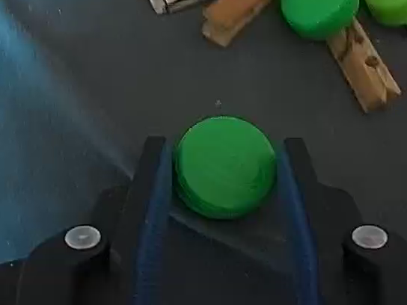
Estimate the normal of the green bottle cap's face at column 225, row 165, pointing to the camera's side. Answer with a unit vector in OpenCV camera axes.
[0.06, -0.30, -0.95]
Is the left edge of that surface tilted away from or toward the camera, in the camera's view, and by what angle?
6 deg toward
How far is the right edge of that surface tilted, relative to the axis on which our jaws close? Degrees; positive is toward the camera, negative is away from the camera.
-5
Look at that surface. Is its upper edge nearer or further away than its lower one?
Further away
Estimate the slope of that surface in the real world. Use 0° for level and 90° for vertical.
7 deg
